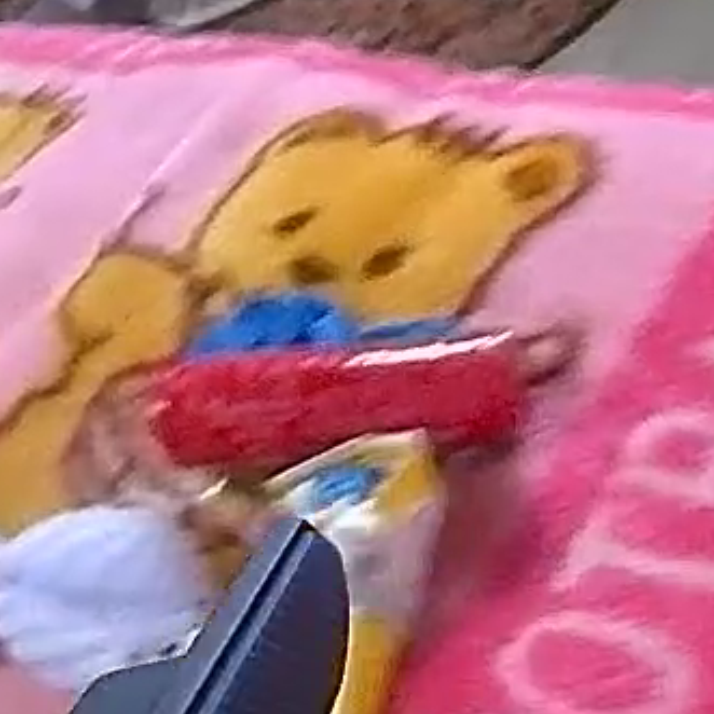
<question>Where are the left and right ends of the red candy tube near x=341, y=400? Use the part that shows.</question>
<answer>x=150, y=419 and x=534, y=379</answer>
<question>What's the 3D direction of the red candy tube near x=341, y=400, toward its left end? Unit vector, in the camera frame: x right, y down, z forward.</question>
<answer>x=-0.97, y=0.11, z=0.21</answer>
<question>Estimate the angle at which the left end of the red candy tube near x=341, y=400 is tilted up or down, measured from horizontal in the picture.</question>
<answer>6 degrees down</answer>
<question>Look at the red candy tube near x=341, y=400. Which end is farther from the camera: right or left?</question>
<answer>left</answer>
